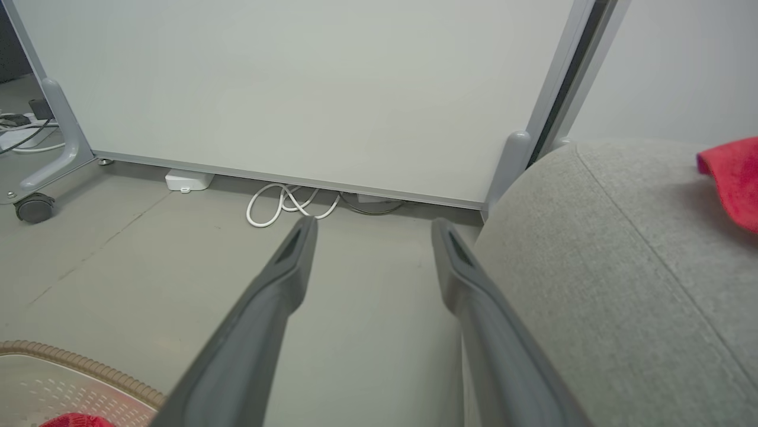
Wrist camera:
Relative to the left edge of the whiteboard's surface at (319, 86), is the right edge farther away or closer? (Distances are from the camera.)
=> Closer
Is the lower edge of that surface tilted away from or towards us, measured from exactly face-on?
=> Away from us
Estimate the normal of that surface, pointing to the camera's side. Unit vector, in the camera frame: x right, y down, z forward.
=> [-0.12, 0.61, -0.78]
